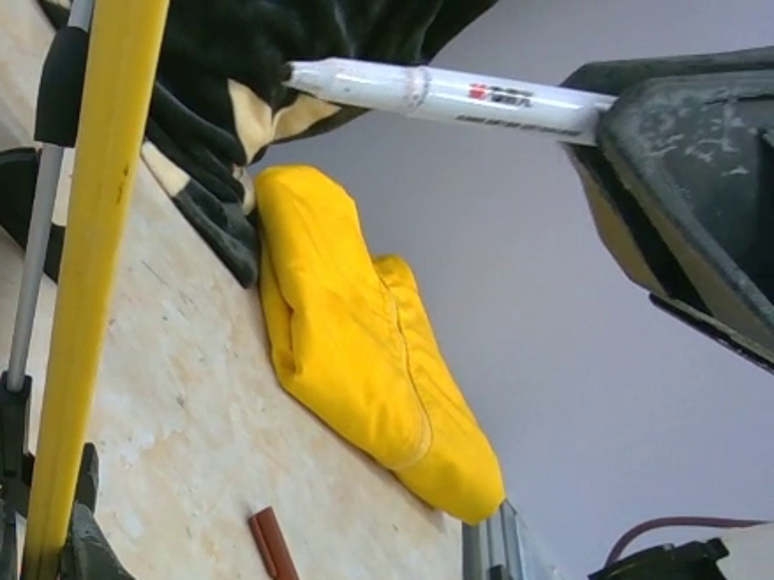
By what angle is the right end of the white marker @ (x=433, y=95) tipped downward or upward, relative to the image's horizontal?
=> Downward by 8 degrees.
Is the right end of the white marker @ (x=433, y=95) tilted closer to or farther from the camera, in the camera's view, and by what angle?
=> Farther from the camera by 33 degrees.
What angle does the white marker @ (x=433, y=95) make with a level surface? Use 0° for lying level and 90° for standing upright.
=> 33 degrees.
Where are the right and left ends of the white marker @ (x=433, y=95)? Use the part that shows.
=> (x=605, y=119) and (x=283, y=73)
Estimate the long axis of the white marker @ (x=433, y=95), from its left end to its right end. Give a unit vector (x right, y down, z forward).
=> x=0.84, y=0.11, z=0.54
